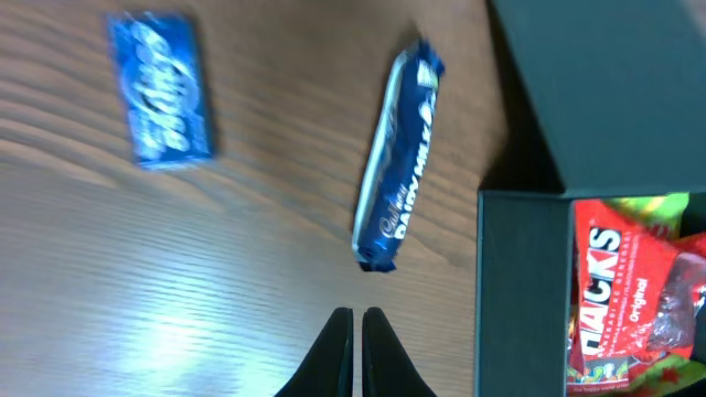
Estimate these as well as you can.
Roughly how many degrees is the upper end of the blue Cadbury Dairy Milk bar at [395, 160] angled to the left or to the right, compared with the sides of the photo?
To the right by 14°

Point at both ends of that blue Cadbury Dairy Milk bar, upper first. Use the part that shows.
[424, 41] and [368, 271]

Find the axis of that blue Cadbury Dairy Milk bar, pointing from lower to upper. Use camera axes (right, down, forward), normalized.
(0.23, -0.97, -0.01)

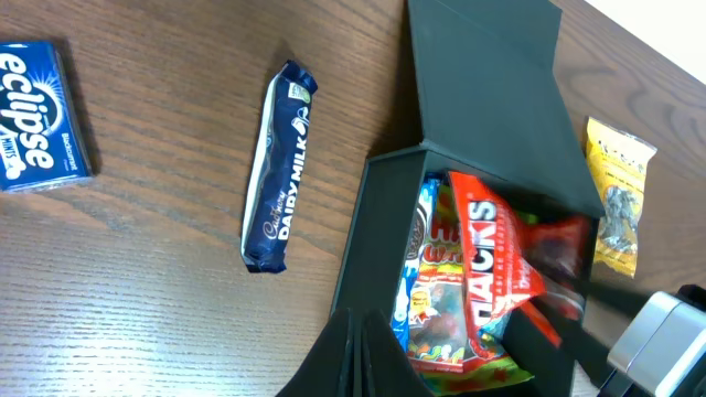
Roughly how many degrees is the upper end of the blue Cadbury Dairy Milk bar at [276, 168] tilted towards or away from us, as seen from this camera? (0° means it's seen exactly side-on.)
Away from us by 8°

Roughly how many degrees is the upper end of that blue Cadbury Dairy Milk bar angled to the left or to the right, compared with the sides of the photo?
To the right by 10°

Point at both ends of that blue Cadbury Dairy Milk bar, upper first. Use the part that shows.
[295, 62] and [258, 272]

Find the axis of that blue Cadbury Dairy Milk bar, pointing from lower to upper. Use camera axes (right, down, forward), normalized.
(0.15, -0.99, 0.08)

